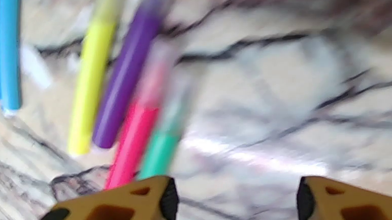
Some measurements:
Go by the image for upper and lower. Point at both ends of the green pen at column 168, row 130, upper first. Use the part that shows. column 189, row 76 and column 149, row 183
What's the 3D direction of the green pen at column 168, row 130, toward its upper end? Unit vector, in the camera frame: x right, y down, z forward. (0.35, -0.91, -0.23)
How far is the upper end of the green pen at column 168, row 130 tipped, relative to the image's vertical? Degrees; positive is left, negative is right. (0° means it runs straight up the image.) -20
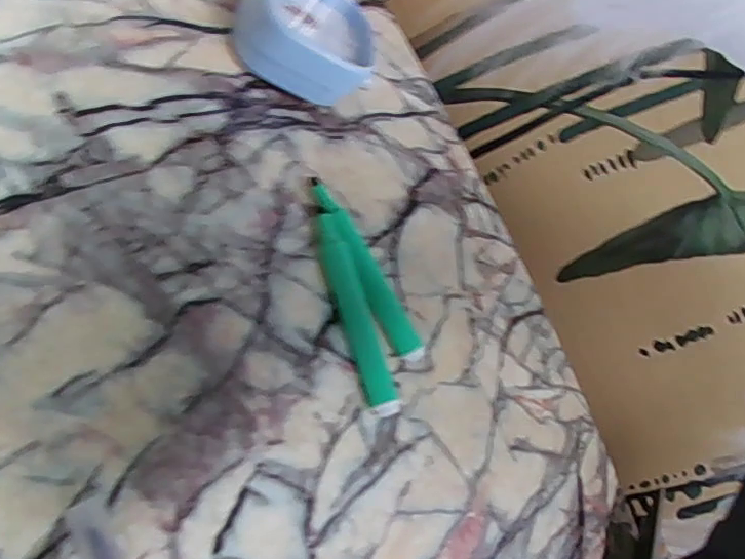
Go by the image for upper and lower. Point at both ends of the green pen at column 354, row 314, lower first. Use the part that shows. column 389, row 415 and column 319, row 214
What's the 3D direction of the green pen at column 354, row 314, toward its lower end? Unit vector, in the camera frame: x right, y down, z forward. (0.32, 0.91, -0.25)
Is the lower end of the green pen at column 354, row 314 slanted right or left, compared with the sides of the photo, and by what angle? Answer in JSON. {"direction": "right", "degrees": 19}
